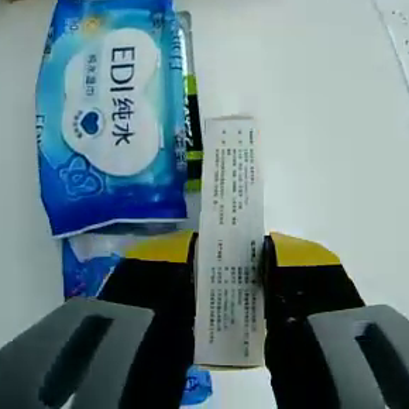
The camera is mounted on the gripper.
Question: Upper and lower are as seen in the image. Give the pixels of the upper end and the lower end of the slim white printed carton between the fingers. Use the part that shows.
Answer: (230, 116) and (230, 367)

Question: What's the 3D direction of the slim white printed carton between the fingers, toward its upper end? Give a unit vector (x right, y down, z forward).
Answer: (0.04, -0.96, 0.29)

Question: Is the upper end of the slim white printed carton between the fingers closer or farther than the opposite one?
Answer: Farther.

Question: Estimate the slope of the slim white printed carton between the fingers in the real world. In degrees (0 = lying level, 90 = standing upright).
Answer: 17°.

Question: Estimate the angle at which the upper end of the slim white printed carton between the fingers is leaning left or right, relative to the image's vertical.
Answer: 0°.

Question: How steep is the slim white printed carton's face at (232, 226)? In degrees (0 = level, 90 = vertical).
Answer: 19°.

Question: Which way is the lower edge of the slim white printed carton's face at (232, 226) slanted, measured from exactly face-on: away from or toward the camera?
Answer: Toward.

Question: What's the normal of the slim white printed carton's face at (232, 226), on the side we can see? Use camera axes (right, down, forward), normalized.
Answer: (-0.04, -0.30, -0.95)

